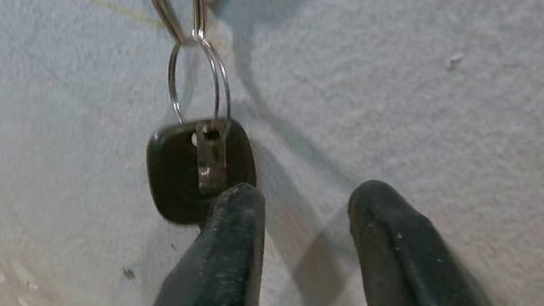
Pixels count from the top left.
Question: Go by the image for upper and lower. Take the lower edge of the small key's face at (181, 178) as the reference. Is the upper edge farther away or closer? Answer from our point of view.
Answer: closer

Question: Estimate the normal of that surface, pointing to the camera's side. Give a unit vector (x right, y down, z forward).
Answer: [-0.01, 0.22, -0.98]

